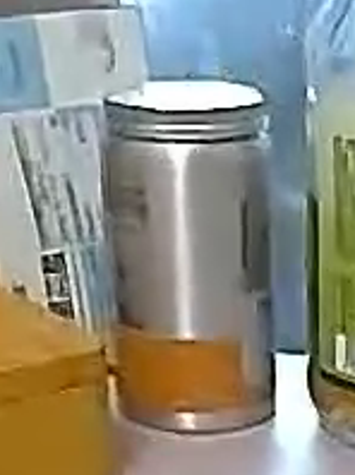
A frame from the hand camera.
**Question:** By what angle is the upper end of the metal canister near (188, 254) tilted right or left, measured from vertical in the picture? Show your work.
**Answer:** Ends: upper (171, 80); lower (202, 430)
Result: left by 5 degrees

